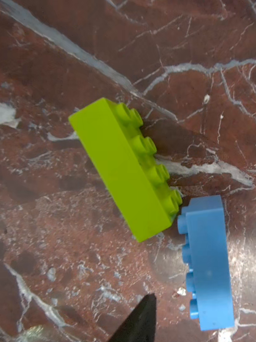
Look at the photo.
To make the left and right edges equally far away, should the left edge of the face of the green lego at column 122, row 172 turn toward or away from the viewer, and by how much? Turn it toward the viewer by 22 degrees.
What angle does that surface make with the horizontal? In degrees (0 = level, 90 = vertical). 0 degrees.
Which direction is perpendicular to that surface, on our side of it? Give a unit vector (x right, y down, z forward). (-0.35, 0.10, -0.93)
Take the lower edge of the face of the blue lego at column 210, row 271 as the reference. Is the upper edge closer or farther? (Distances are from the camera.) Closer.
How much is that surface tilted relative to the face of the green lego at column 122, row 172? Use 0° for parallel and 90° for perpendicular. 1 degree.
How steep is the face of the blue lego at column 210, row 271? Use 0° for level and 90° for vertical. 1 degree.
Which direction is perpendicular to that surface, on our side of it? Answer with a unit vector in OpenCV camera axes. (-0.36, 0.11, -0.93)
